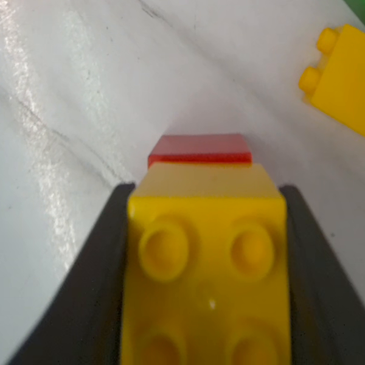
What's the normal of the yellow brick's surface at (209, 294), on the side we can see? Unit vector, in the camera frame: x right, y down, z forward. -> x=-0.04, y=0.19, z=-0.98
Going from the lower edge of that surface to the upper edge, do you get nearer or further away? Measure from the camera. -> Nearer.
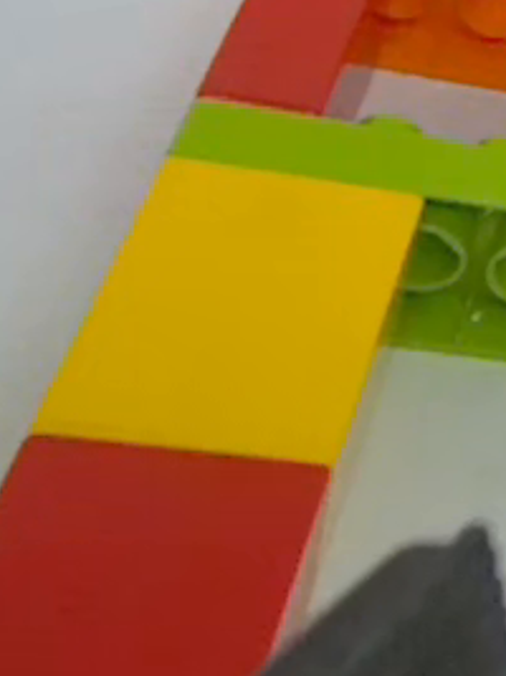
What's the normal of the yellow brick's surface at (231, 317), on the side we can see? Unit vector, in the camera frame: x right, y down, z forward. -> x=0.04, y=-0.58, z=-0.81
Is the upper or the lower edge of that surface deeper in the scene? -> Upper.
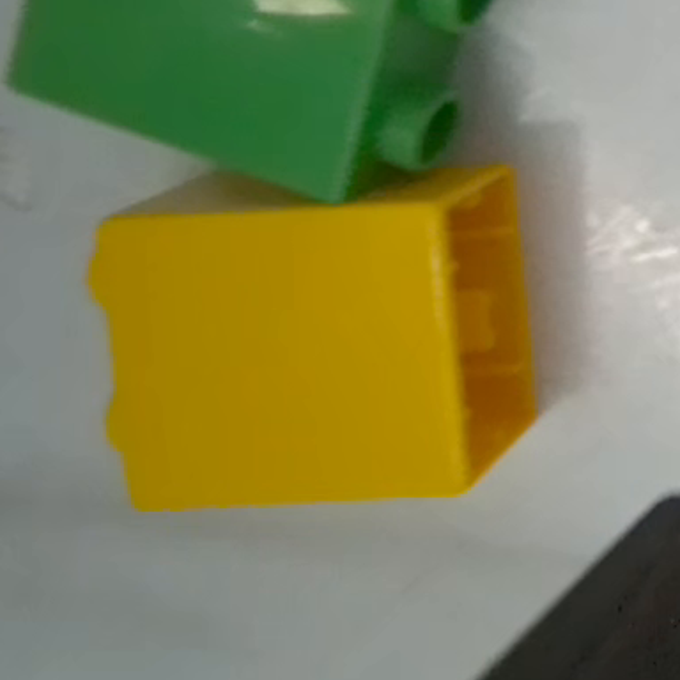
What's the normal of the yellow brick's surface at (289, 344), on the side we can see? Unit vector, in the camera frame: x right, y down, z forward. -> x=-0.52, y=0.36, z=-0.78
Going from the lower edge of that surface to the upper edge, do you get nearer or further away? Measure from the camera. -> Nearer.
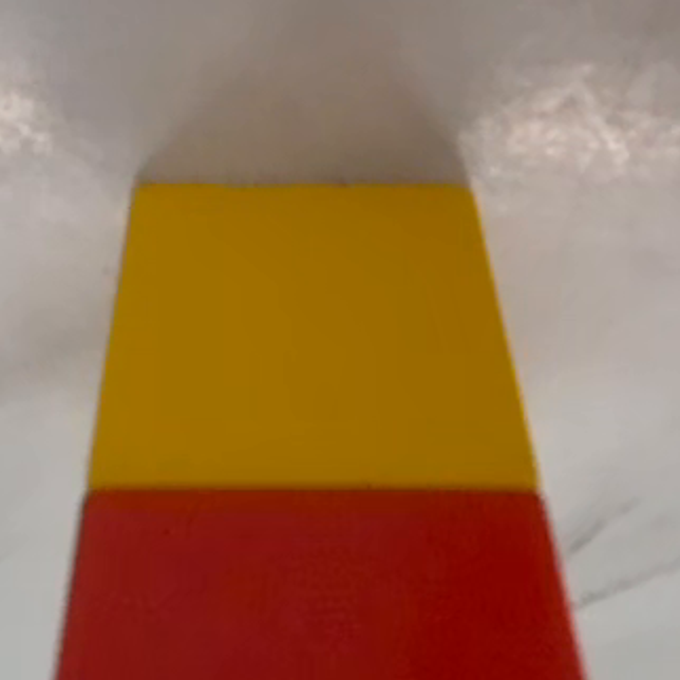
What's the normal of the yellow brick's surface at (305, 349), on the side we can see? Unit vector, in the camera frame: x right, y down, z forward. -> x=0.02, y=-0.83, z=-0.56
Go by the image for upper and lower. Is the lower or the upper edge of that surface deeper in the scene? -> Upper.
